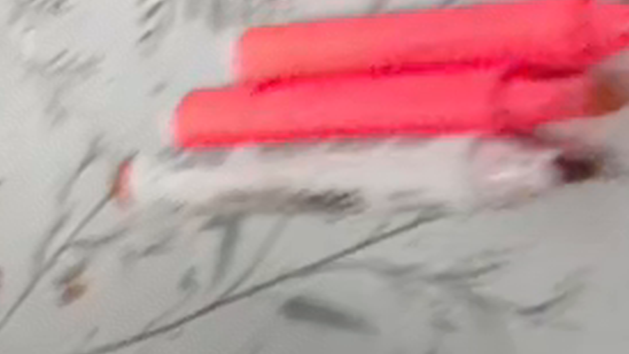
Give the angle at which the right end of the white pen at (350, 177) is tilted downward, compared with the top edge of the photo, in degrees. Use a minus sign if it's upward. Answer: -2
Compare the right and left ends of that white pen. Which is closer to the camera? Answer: right
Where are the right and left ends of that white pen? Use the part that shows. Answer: (600, 168) and (113, 185)
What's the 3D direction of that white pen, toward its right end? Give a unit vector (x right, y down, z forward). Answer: x=0.77, y=-0.03, z=-0.63
